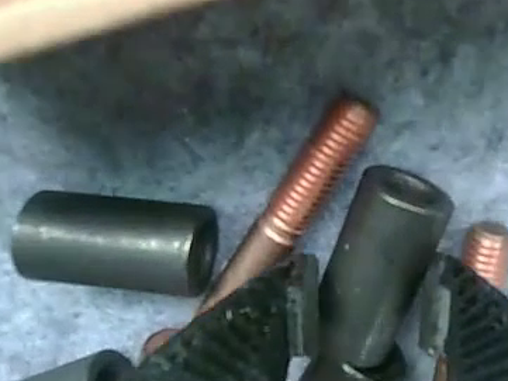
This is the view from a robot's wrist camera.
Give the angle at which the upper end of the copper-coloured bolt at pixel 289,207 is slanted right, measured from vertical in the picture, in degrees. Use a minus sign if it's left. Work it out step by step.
Ends: upper 364,102; lower 208,319
Result: 36

